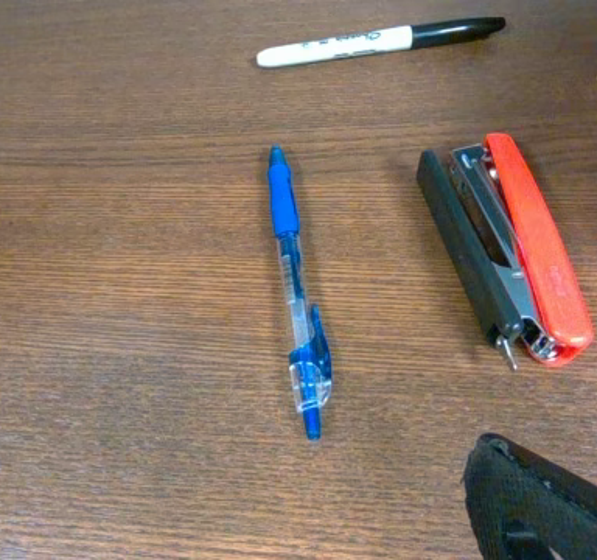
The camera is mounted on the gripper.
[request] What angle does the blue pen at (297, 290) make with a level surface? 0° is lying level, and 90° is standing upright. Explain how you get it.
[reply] Ends: upper (271, 146); lower (322, 438)
Axis, lower to upper (right, down, forward): x=-0.15, y=-0.87, z=0.47
Up: x=-0.02, y=-0.50, z=-0.87
Result: 2 degrees
